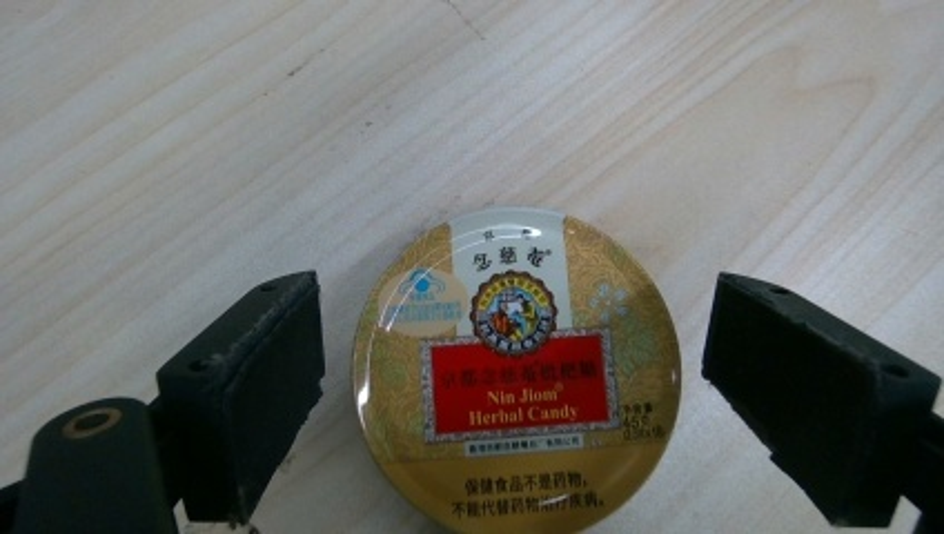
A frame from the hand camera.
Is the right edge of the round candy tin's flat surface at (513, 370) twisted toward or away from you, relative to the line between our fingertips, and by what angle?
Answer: away from me by 1°
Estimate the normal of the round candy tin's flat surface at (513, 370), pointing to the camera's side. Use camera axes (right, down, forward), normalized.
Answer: [0.02, -0.14, -0.99]
